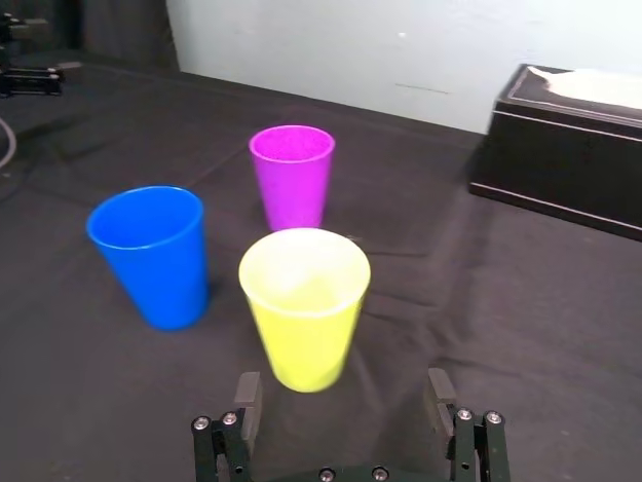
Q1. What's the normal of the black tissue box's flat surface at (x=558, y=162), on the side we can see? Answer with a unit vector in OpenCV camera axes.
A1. (-0.51, 0.55, -0.66)

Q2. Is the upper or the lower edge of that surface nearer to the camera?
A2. the upper edge

